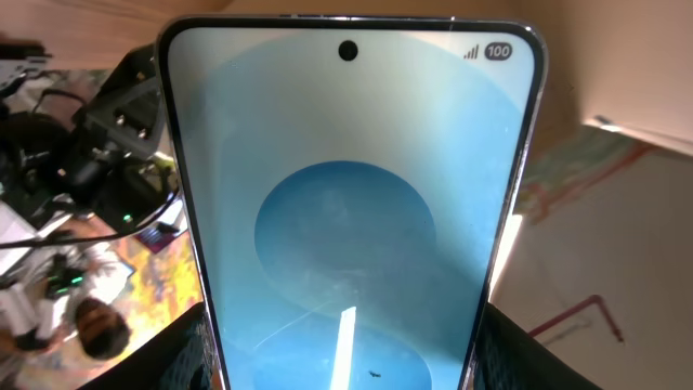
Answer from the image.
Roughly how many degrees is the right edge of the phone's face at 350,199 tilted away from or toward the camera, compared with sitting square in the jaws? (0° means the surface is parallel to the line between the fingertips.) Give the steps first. Normal (right, down, forward): x=-0.03, y=0.37, z=-0.93
Line between the fingertips: x=1.00, y=0.01, z=0.00
Result: Toward by 1 degree.
